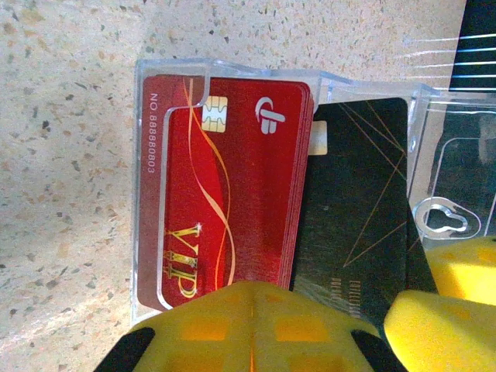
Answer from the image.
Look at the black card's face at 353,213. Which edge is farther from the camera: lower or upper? lower
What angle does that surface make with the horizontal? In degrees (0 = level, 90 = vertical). 66°
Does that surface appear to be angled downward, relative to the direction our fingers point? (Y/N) N
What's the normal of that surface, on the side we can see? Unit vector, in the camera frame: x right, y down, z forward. x=-0.31, y=0.12, z=-0.94
